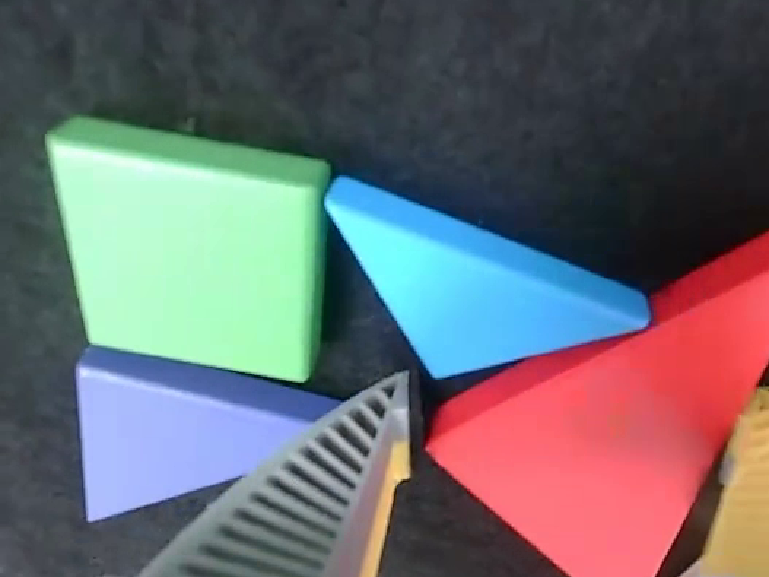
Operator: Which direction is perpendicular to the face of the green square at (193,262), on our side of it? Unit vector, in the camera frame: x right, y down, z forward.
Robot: (-0.16, 0.59, -0.79)
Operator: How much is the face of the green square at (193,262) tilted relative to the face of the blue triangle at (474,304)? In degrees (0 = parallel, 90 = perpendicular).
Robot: 4°.
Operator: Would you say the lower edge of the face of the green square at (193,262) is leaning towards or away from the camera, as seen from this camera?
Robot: Away.
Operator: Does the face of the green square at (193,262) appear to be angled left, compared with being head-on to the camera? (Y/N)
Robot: Y
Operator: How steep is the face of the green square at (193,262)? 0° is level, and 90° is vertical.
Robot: 2°.
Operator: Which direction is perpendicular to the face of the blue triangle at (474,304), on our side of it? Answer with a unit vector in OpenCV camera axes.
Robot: (-0.17, 0.64, -0.75)
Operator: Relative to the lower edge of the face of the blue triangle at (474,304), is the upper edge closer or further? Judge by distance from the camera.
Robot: Closer.
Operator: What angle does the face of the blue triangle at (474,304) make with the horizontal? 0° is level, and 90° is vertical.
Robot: 6°.
